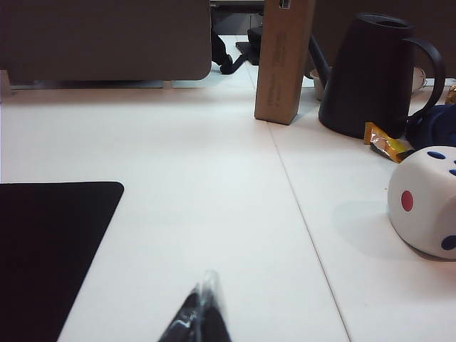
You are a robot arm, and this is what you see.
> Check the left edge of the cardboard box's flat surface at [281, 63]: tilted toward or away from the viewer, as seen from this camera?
Away.
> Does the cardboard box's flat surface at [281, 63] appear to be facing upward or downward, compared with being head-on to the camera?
Down.
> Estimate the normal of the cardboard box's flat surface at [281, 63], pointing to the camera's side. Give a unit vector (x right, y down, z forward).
[-0.39, 0.46, -0.80]
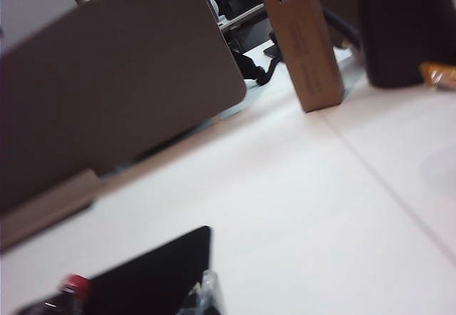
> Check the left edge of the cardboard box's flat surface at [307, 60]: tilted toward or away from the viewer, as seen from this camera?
Away.
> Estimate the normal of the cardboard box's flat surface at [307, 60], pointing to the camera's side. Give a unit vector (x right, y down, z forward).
[-0.39, 0.54, -0.74]
